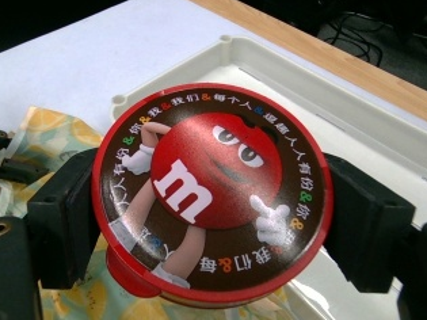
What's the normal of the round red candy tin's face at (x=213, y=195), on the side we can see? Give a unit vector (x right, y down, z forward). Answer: (0.12, -0.50, -0.86)
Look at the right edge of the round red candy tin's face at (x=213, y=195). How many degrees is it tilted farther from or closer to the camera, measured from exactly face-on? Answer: 7° farther from the camera
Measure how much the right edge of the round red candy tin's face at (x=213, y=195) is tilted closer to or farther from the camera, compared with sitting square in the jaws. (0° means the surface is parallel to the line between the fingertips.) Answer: 0°
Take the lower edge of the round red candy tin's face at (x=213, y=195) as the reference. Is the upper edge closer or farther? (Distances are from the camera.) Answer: Farther
